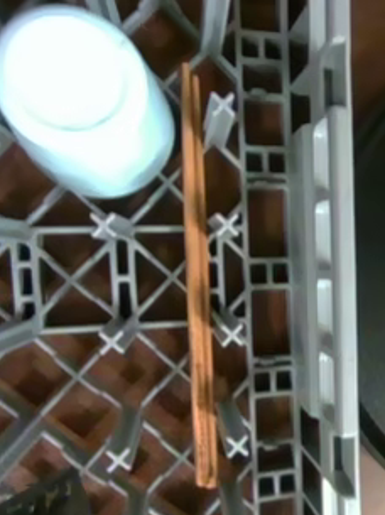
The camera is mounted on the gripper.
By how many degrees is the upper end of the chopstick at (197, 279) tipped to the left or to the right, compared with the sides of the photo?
Left by 2°.
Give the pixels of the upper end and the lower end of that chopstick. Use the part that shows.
(189, 63) and (206, 488)
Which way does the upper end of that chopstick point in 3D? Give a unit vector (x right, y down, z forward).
(-0.03, -1.00, 0.02)
